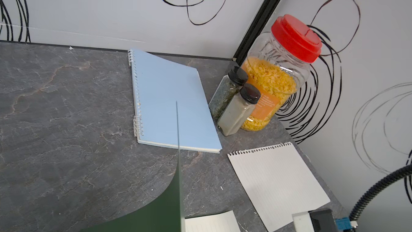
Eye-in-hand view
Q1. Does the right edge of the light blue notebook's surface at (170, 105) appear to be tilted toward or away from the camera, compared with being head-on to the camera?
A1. away

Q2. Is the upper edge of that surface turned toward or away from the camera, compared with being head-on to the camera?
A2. away

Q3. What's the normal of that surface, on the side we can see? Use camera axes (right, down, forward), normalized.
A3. x=0.46, y=-0.68, z=-0.57

